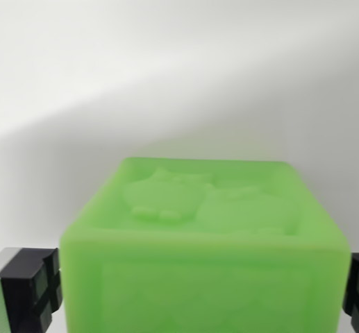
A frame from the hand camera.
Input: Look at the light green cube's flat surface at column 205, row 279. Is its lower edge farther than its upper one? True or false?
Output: True.
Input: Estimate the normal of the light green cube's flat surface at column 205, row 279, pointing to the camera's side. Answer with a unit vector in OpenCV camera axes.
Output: [-0.06, 0.29, -0.96]
